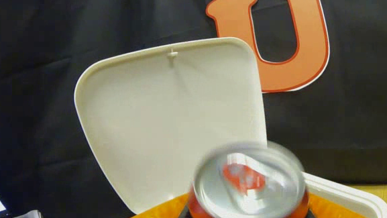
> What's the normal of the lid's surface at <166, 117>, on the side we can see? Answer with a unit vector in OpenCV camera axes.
x=0.43, y=0.15, z=-0.89
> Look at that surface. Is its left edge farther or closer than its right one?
Closer.
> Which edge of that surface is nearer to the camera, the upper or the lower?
Upper.
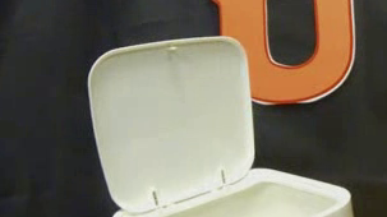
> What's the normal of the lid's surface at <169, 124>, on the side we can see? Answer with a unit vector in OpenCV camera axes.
x=0.47, y=0.07, z=-0.88
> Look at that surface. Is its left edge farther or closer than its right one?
Closer.
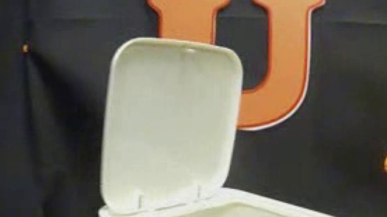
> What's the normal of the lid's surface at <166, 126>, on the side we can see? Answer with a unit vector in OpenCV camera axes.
x=0.74, y=0.14, z=-0.66
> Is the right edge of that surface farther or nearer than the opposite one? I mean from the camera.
Farther.
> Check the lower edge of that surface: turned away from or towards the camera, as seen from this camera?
Away.
